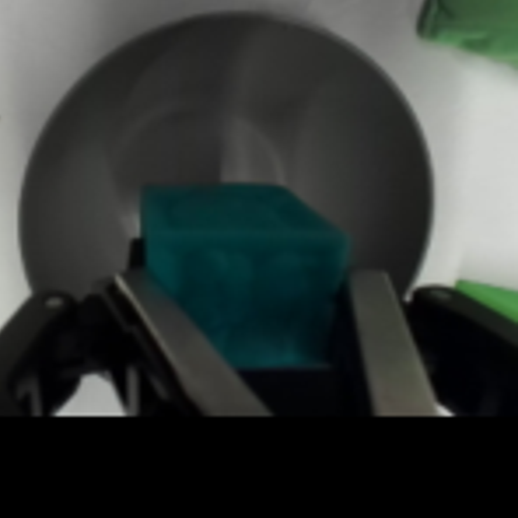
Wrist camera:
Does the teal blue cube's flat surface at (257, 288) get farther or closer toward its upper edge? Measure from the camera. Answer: Closer.
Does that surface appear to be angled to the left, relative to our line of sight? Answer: No.
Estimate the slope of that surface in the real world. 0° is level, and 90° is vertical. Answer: 4 deg.
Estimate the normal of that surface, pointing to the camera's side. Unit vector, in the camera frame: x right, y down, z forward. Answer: (0.24, 0.32, -0.91)
